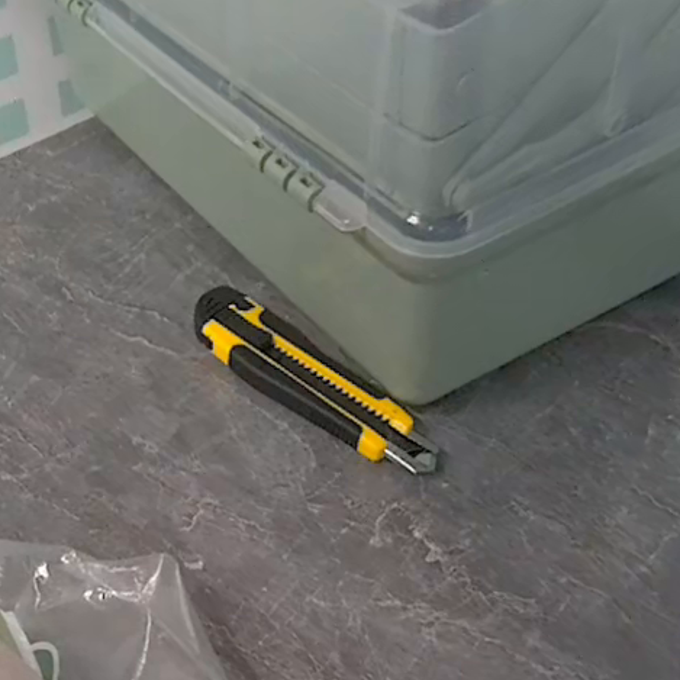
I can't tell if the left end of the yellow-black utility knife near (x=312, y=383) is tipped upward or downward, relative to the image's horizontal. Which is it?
up
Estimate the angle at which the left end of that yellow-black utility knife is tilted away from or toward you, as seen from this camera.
away by 26 deg
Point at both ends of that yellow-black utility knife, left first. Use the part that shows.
(x=196, y=303) and (x=435, y=466)
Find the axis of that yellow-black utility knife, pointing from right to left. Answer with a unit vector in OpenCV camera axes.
x=-0.76, y=-0.48, z=0.42
